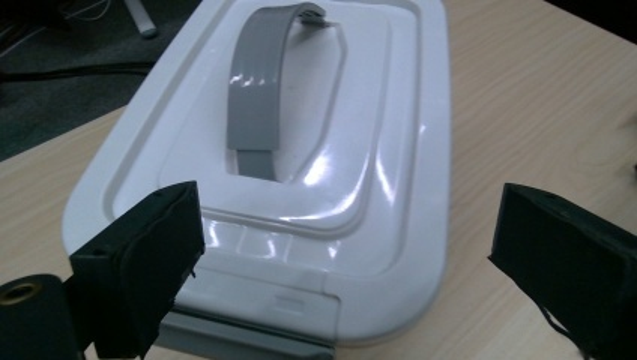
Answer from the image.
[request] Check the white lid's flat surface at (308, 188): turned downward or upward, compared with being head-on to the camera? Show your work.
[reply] Normal (right, down, forward): x=-0.03, y=-0.48, z=-0.87
Result: up
